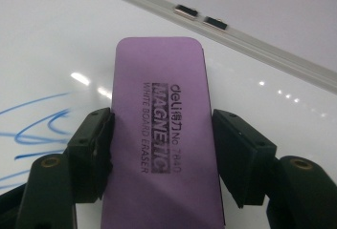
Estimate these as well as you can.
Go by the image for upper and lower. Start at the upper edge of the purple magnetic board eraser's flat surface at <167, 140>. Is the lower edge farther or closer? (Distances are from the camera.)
closer

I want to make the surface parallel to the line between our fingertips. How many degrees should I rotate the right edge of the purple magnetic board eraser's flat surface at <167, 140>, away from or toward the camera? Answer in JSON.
{"turn": "away", "degrees": 3}

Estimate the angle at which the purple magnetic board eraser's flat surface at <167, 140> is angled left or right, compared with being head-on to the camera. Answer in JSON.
{"direction": "right", "degrees": 5}

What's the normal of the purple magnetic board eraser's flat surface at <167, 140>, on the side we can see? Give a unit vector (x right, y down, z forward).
[0.09, -0.34, -0.93]

